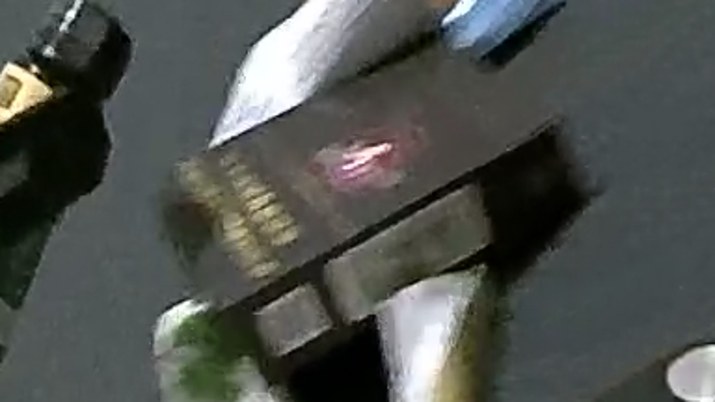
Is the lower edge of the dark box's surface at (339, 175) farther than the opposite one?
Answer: no
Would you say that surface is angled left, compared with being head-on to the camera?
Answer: yes
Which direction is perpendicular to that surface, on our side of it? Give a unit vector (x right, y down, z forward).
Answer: [-0.28, -0.77, -0.57]
